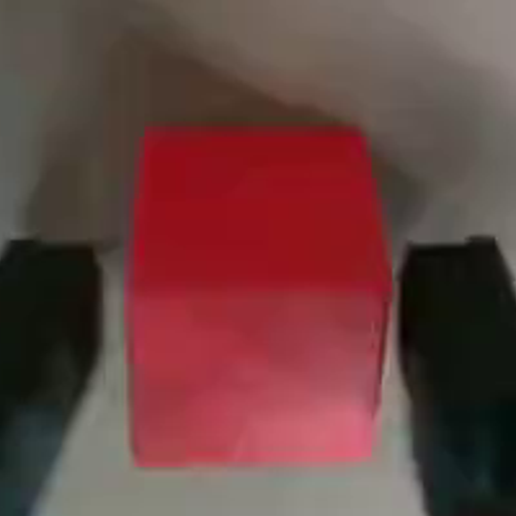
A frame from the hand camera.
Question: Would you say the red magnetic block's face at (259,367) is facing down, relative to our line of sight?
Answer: Yes

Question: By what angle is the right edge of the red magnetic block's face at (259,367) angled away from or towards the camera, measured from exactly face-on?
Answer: 4 degrees away from the camera

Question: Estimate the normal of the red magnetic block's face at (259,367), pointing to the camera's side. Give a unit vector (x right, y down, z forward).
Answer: [0.04, 0.66, -0.75]

